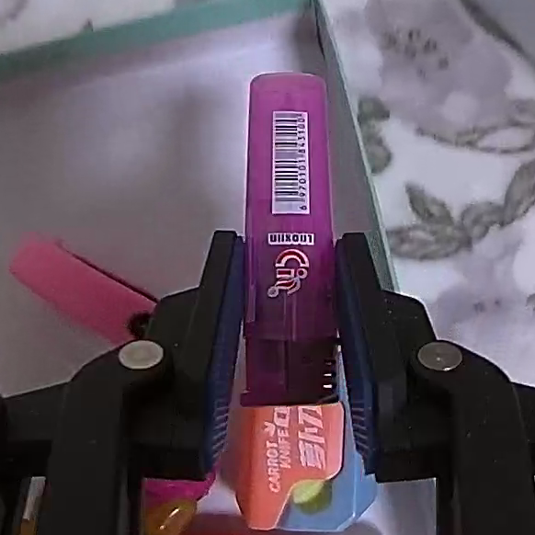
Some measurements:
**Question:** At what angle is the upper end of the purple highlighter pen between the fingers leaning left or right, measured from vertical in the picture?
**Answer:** Left by 2°.

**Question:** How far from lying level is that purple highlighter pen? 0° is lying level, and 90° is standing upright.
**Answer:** 3°.

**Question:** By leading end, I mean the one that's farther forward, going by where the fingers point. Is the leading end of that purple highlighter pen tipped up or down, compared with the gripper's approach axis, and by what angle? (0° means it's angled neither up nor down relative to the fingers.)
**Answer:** Up by 44°.

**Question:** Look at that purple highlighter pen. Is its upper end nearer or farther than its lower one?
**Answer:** Farther.

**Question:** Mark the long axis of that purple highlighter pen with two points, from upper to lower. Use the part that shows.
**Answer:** (285, 73) and (297, 405)

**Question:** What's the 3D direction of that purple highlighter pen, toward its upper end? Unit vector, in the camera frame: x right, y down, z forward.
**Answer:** (-0.02, -0.97, 0.25)

